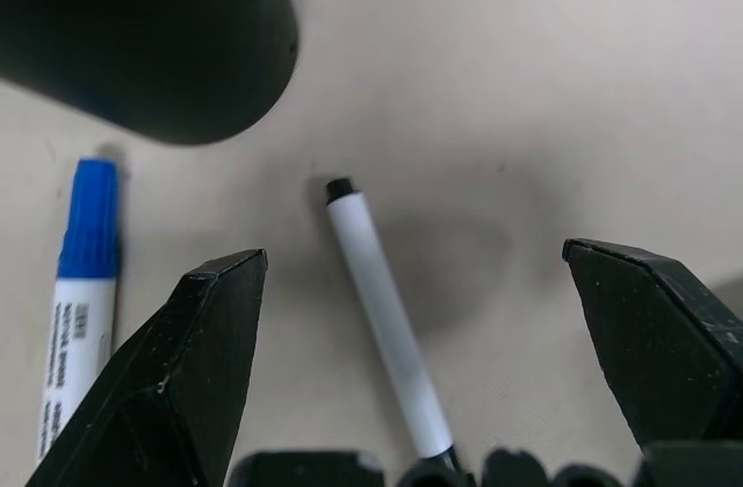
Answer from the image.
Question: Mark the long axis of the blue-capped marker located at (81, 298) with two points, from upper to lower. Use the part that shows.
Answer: (103, 158) and (57, 458)

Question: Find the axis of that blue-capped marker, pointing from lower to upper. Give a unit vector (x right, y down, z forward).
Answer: (0.06, -0.99, 0.09)

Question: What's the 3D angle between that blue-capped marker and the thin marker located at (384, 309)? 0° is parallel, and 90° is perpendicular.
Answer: 23°

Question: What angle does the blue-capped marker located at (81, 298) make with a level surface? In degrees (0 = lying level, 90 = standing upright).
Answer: 1°

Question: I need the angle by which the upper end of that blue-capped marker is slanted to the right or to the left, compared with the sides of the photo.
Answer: To the right by 9°

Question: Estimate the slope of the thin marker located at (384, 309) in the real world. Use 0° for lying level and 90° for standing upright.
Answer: 0°

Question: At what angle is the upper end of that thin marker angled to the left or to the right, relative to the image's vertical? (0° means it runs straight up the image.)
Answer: To the left by 20°

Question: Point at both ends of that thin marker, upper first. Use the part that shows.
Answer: (337, 179) and (436, 455)

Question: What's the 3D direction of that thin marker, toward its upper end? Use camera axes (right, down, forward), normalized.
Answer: (-0.34, -0.94, 0.09)

